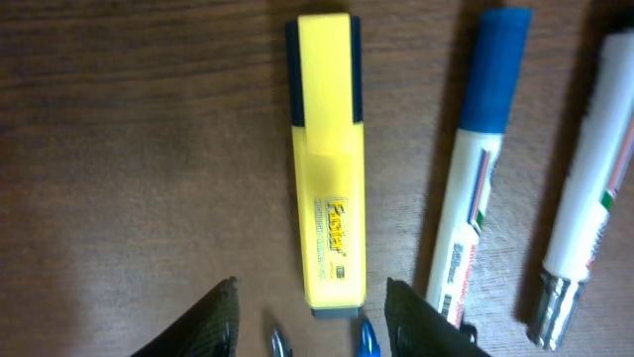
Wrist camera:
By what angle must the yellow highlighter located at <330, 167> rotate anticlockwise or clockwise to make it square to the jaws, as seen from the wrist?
turn it clockwise by 3°

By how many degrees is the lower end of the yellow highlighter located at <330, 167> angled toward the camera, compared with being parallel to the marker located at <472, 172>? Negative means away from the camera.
-2

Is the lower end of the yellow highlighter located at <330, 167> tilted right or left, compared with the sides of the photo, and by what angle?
right by 1°

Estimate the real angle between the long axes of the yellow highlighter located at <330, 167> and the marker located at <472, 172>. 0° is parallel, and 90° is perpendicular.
6°

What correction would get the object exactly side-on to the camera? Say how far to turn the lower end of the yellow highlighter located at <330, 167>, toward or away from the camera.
turn it toward the camera by 24°

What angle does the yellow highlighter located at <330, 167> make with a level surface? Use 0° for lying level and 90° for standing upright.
2°

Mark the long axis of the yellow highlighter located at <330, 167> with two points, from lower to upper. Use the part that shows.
<333, 317> and <326, 14>

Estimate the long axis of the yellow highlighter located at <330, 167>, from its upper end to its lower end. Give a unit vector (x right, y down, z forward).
[0.04, 0.93, 0.36]

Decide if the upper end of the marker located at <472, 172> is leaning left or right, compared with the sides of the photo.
right

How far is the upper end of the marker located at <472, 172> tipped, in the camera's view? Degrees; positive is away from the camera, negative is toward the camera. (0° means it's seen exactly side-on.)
-18

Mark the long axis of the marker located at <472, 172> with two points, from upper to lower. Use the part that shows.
<509, 8> and <438, 320>

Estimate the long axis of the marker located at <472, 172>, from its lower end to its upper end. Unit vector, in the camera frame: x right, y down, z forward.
[0.06, -0.94, -0.33]

